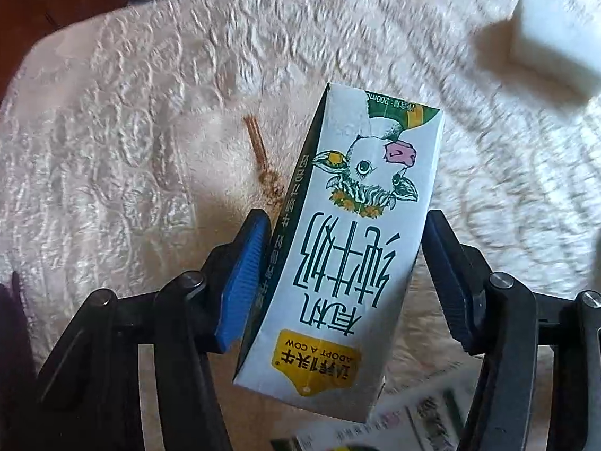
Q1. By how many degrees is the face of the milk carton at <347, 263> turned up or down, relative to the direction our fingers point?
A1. 35 degrees up

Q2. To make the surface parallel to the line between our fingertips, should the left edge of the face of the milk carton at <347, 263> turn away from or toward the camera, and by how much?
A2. 0 degrees

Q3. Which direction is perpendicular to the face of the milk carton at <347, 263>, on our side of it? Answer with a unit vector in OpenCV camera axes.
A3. x=-0.12, y=-0.08, z=-0.99

